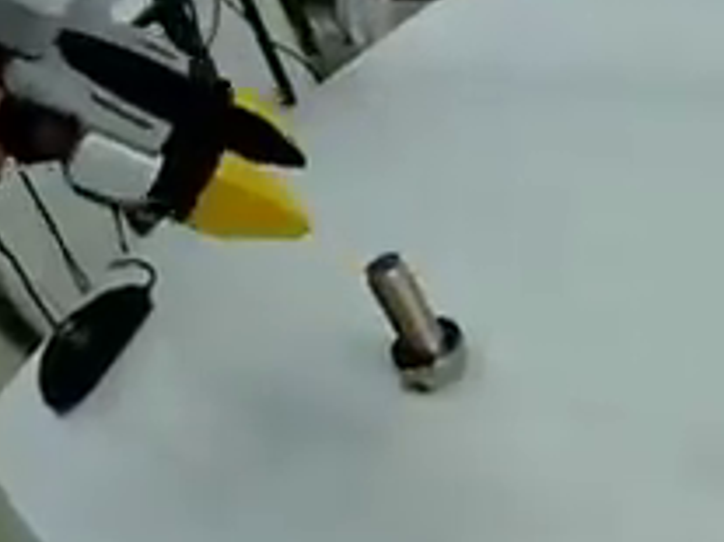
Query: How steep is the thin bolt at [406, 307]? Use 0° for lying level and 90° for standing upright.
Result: 86°
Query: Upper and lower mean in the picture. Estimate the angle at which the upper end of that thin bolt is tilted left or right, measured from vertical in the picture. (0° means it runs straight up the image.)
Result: 30° left
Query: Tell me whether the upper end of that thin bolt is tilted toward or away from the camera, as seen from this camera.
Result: toward the camera
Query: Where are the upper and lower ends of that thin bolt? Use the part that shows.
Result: [377, 258] and [435, 356]
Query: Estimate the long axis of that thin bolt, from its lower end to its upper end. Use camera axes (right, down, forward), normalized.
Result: (-0.46, -0.76, -0.46)
